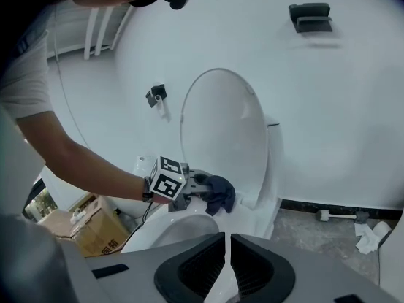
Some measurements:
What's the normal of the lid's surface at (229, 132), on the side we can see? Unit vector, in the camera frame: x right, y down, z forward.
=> [-0.71, 0.15, -0.69]
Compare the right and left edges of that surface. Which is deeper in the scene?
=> left
